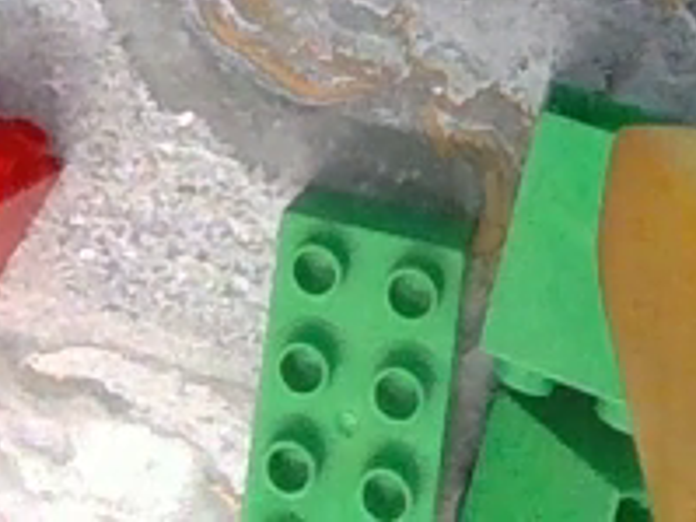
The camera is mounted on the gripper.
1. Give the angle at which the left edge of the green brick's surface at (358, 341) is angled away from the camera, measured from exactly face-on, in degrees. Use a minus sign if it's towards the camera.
11
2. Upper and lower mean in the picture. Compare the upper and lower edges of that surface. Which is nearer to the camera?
upper
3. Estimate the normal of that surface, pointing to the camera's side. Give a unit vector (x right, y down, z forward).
[-0.20, 0.23, -0.95]
